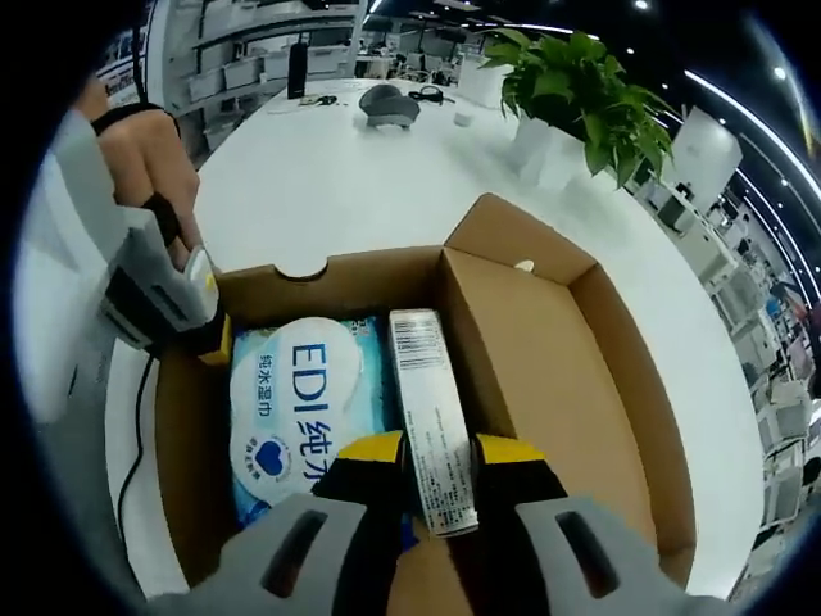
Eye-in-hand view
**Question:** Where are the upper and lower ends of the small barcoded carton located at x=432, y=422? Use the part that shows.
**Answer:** x=412, y=307 and x=455, y=535

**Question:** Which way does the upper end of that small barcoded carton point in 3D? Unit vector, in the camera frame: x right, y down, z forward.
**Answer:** x=-0.13, y=-0.81, z=0.57

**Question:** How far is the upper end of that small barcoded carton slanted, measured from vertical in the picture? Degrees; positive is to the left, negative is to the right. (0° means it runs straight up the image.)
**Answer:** 11

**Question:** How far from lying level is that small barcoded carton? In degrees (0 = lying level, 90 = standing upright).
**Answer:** 2 degrees

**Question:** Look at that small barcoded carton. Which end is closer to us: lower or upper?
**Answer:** the lower end

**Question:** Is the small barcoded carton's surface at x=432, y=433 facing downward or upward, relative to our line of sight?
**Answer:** upward

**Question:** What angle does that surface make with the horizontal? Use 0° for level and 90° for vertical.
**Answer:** 7 degrees

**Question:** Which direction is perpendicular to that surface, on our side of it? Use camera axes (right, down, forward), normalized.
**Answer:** x=0.03, y=-0.58, z=-0.81

